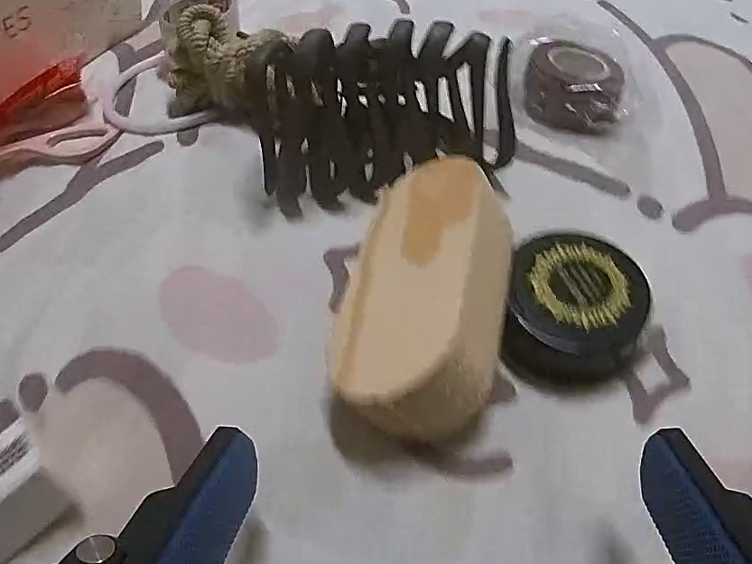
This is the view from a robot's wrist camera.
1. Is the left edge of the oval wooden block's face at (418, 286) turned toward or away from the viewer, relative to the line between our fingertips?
away from the viewer
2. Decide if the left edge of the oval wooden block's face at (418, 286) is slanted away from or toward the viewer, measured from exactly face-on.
away from the viewer
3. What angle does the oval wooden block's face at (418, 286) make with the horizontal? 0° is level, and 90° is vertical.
33 degrees
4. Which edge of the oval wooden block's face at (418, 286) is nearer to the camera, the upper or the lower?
the lower edge
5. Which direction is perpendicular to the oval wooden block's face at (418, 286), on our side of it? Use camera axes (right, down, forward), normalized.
x=-0.54, y=-0.51, z=-0.67
